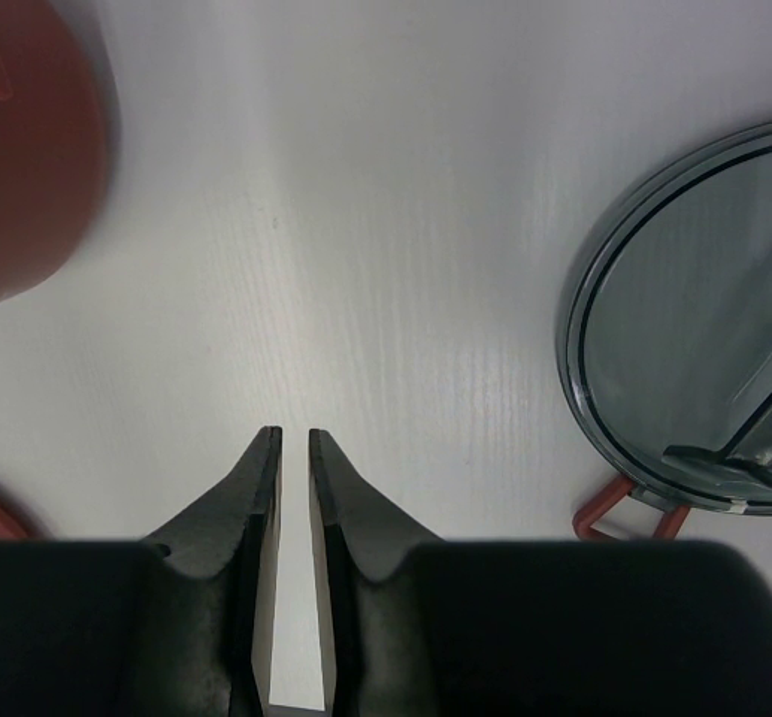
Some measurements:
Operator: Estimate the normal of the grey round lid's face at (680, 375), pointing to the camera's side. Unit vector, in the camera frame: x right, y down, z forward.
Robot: (-0.08, 0.28, -0.96)
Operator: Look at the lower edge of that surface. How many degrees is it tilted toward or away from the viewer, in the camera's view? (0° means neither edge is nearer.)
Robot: Away by 19°
